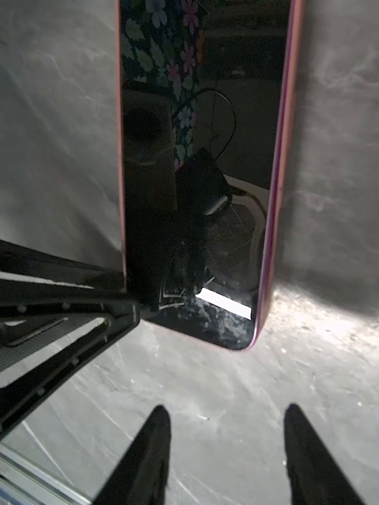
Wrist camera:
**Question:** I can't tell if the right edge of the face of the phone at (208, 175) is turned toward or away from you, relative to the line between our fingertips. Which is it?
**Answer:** toward

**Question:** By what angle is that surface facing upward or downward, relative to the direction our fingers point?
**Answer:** 12 deg up

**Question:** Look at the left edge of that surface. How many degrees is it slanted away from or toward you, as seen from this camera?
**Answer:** 21 deg away

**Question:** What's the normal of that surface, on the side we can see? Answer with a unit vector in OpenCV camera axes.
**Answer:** (-0.41, 0.23, -0.88)

